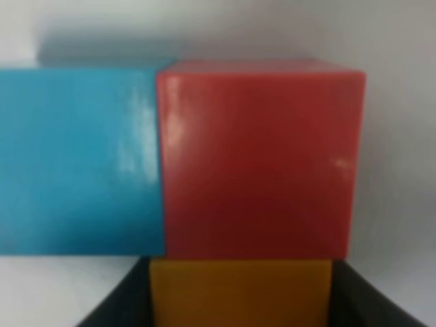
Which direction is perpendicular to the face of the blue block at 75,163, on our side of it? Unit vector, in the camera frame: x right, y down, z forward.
x=-0.02, y=0.28, z=-0.96
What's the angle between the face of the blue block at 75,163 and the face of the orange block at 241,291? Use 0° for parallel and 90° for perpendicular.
1 degree
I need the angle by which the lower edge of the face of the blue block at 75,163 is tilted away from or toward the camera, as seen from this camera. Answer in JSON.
{"direction": "away", "degrees": 17}
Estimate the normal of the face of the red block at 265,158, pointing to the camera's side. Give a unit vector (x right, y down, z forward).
x=0.00, y=0.31, z=-0.95
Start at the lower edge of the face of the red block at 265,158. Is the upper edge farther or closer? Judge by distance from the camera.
Closer
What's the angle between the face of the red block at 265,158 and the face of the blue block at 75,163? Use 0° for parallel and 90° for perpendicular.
3 degrees
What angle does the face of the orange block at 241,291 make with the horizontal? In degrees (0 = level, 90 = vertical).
1 degree
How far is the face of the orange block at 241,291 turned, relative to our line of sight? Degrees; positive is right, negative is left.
3
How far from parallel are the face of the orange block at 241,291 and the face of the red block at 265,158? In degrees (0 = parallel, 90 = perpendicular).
2 degrees
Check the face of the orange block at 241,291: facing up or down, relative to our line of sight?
Down
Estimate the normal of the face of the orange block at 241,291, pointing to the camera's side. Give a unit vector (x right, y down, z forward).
x=-0.01, y=0.28, z=-0.96
